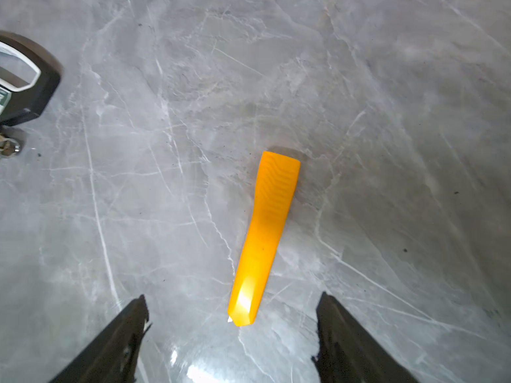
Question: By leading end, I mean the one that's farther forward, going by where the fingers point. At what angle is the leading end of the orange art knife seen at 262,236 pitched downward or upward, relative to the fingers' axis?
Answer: upward by 59°

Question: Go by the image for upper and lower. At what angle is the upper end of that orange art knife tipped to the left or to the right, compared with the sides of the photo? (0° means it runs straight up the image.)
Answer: to the right by 15°

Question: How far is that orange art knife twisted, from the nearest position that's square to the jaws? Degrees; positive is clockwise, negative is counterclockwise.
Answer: 19

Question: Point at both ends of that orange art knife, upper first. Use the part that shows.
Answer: 284,155 and 238,327

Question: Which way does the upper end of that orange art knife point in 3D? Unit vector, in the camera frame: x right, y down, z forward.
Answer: x=0.27, y=-0.96, z=0.08

